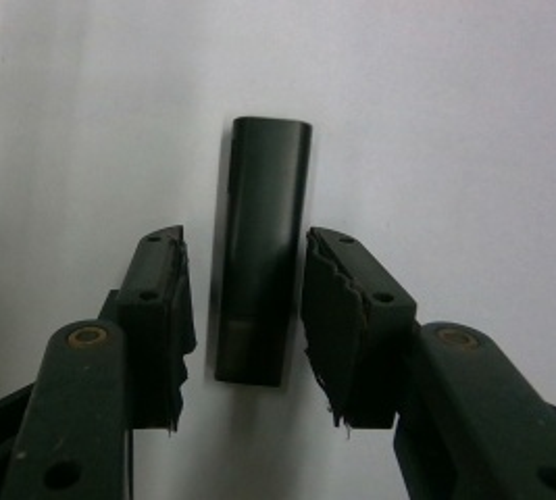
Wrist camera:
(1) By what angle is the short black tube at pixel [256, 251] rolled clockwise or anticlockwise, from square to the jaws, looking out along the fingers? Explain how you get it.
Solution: Ends: upper [271, 118]; lower [241, 383]
Axis, lower to upper (right, down, forward): [0.11, -0.99, -0.01]
Fingers: [-0.15, -0.30, 0.94]
Result: 6 degrees clockwise
